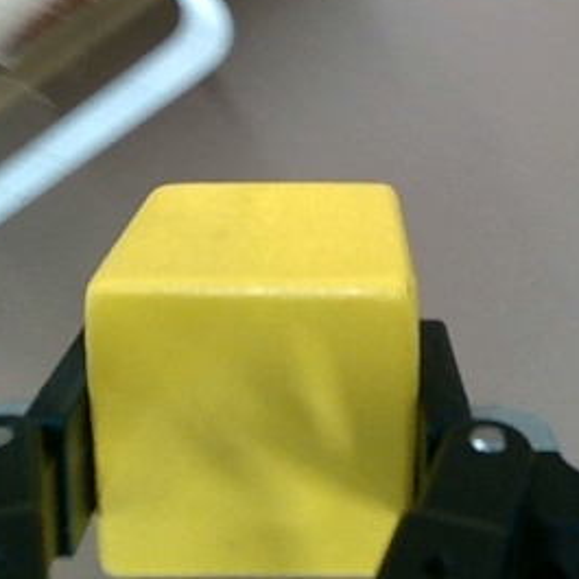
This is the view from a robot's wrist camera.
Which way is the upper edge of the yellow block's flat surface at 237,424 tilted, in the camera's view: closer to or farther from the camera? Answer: Closer.
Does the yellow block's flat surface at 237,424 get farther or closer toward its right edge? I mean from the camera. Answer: Closer.
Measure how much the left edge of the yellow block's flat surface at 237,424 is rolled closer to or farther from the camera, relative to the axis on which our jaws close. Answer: Farther by 2°.
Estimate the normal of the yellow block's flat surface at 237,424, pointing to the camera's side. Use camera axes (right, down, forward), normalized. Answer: (-0.07, 0.36, -0.93)
